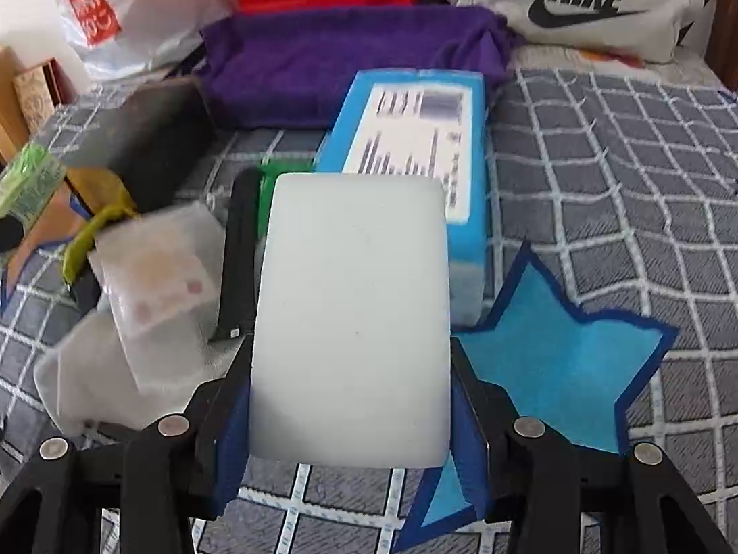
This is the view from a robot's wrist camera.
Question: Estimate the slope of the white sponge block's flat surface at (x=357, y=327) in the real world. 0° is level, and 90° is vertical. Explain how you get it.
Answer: Normal (right, down, forward): (-0.03, -0.27, -0.96)
Up: (-0.11, -0.57, -0.82)
Result: 19°

